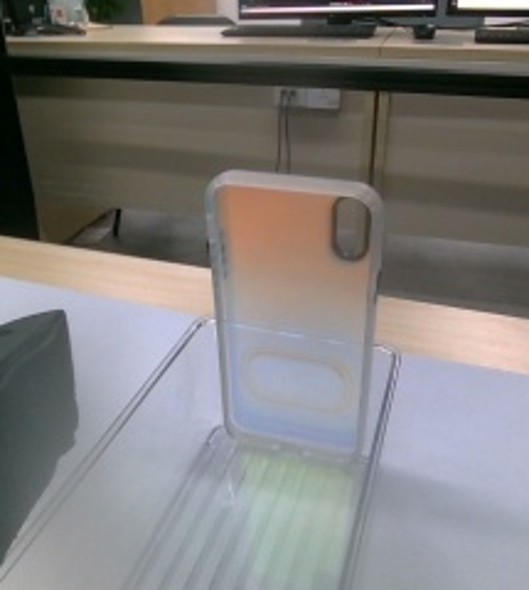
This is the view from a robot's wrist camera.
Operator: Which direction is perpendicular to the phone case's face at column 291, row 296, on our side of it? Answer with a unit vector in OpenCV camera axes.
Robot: (-0.28, 0.54, -0.79)
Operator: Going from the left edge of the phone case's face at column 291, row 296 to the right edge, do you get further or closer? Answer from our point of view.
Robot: closer
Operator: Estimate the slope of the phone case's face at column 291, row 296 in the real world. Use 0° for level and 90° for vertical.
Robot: 87 degrees
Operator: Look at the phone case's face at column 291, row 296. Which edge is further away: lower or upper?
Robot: the lower edge
